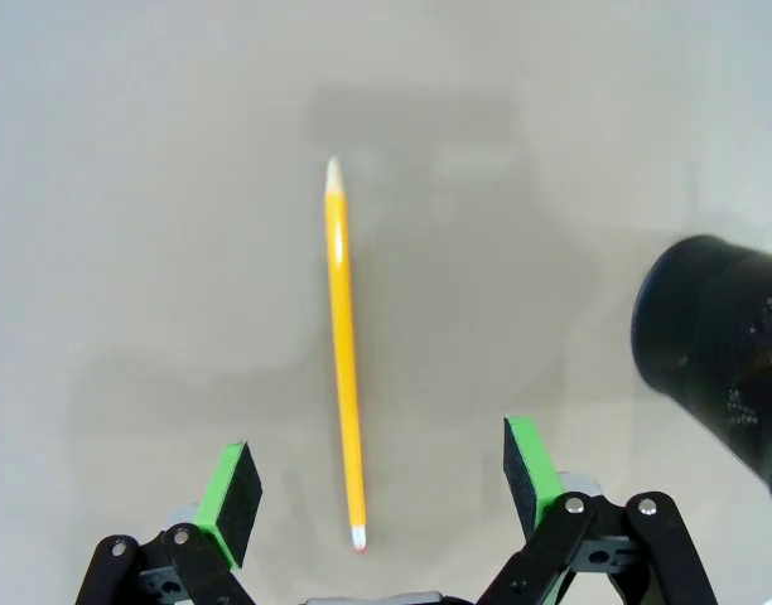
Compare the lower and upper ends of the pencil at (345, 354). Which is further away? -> the lower end
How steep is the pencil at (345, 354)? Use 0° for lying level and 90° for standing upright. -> 0°
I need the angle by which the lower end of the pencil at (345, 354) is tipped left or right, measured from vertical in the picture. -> 4° right
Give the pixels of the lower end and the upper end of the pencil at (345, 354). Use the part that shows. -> (361, 550) and (333, 158)
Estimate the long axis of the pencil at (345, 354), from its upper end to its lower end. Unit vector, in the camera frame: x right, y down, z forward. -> x=0.04, y=0.97, z=0.23
